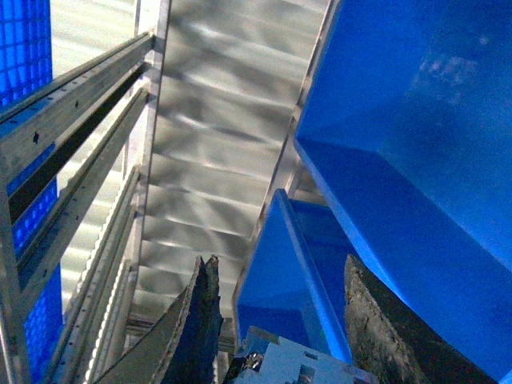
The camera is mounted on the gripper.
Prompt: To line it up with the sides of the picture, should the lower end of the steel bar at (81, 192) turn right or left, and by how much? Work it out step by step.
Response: Ends: lower (7, 314); upper (144, 90)
Result: turn it right by 32 deg

